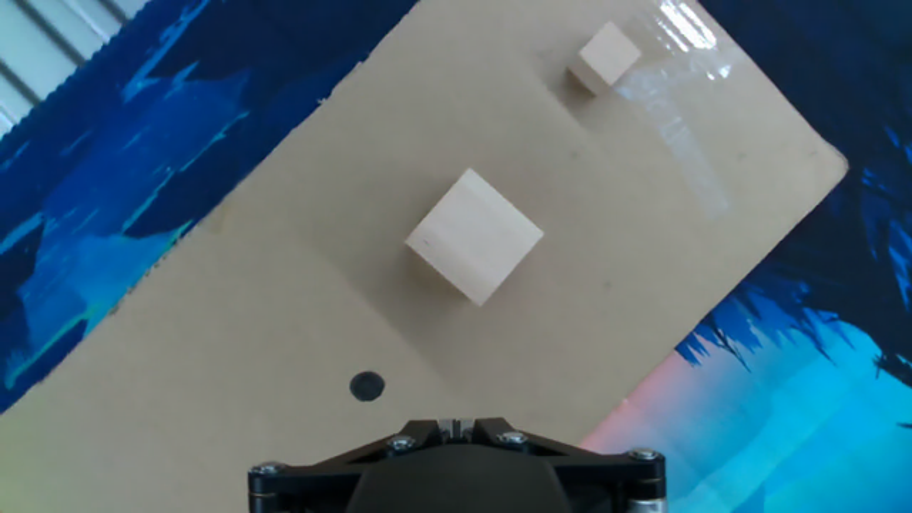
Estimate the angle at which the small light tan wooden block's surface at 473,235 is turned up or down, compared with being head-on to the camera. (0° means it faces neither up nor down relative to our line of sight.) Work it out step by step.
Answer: Normal (right, down, forward): (0.05, 0.03, -1.00)
Result: 0°
